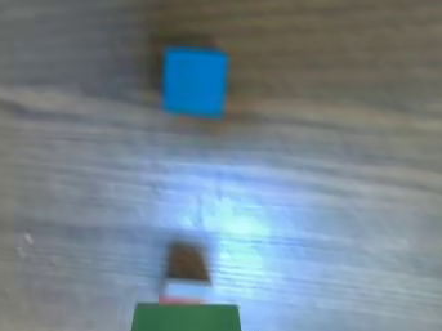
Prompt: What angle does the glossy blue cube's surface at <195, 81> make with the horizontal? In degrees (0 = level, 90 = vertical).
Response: 3°

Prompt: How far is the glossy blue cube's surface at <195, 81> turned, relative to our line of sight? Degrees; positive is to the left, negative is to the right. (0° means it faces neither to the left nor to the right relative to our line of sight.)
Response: 8

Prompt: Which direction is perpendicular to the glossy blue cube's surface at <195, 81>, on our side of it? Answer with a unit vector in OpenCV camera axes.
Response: x=-0.07, y=0.16, z=-0.98

